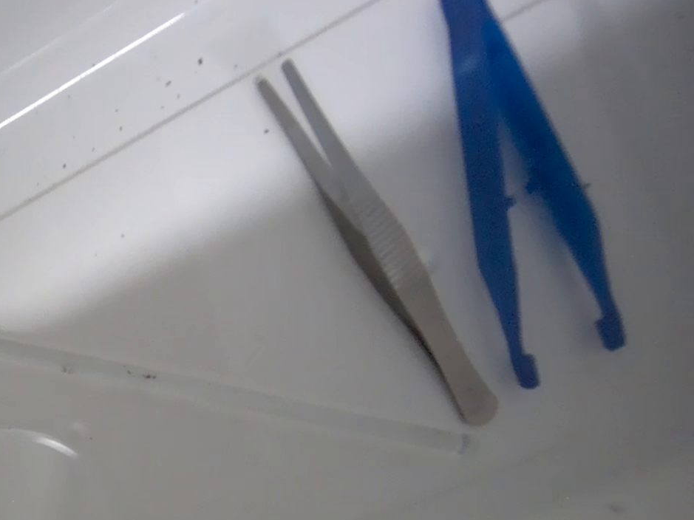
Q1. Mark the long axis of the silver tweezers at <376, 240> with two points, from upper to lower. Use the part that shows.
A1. <270, 70> and <489, 421>

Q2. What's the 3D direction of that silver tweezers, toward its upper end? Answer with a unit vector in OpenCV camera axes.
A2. [-0.51, -0.81, -0.30]

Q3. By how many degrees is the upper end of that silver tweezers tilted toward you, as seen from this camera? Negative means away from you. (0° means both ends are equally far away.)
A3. 19

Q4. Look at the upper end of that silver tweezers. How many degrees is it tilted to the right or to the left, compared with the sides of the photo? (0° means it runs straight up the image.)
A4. 32° left

